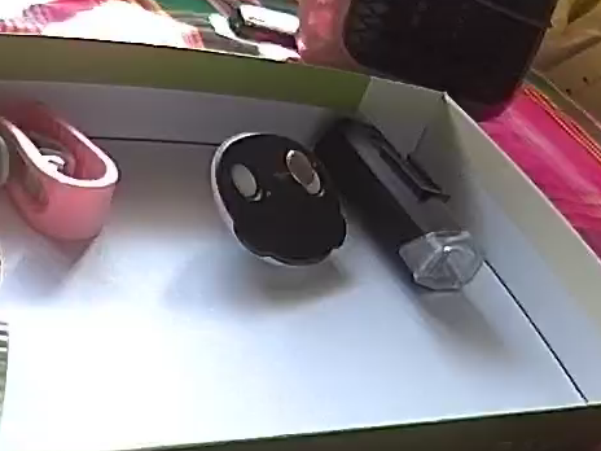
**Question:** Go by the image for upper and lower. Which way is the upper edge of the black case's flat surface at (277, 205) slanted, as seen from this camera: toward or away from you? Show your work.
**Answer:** Normal (right, down, forward): [0.63, -0.38, -0.68]
Result: Away.

